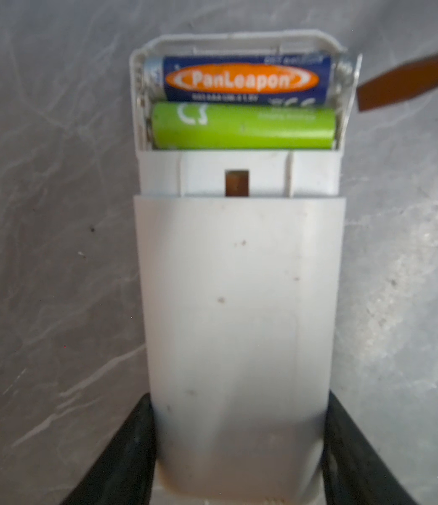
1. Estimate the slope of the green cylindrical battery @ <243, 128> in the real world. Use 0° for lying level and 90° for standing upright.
6 deg
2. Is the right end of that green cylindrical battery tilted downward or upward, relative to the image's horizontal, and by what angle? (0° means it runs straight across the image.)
Downward by 1 deg
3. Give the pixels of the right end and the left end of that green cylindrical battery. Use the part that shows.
<335, 130> and <151, 125>
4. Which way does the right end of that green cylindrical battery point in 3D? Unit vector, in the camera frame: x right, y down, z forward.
x=0.99, y=0.04, z=-0.11
